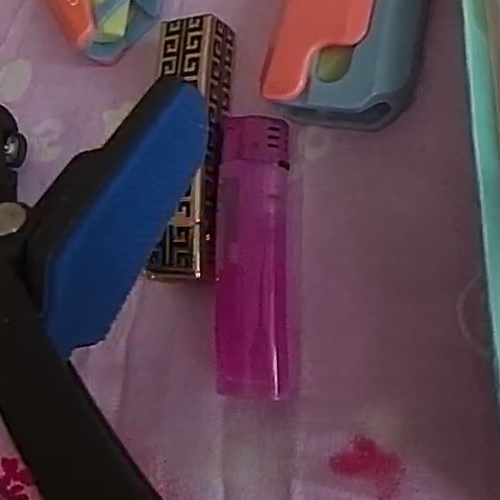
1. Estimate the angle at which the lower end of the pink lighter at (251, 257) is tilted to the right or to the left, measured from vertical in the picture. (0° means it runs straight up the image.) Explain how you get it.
Ends: lower (251, 398); upper (259, 115)
Result: left by 2°
